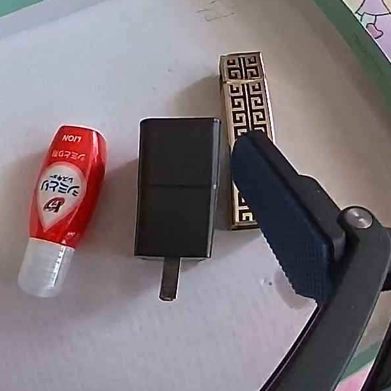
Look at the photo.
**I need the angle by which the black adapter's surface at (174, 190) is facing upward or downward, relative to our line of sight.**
8° upward

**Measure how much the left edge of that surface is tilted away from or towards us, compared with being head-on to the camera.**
1° towards us

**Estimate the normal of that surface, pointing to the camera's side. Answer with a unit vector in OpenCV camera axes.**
[0.06, -0.13, -0.99]

